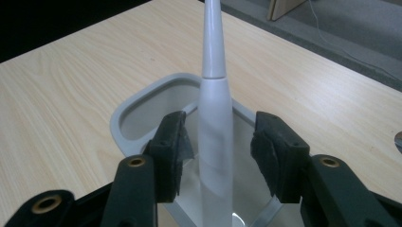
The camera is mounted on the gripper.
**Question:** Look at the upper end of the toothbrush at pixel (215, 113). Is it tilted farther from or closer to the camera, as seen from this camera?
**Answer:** closer

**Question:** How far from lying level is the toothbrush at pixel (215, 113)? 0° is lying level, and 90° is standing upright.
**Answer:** 46°

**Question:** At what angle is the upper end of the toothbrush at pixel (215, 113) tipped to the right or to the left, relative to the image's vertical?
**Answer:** 2° left

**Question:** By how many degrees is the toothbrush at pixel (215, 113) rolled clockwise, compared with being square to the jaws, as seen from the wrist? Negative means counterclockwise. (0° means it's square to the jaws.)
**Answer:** -3

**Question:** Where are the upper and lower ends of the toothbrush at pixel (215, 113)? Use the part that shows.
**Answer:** (212, 0) and (218, 226)

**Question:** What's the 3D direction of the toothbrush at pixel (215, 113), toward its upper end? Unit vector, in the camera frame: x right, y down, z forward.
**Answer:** (-0.04, -0.99, -0.17)

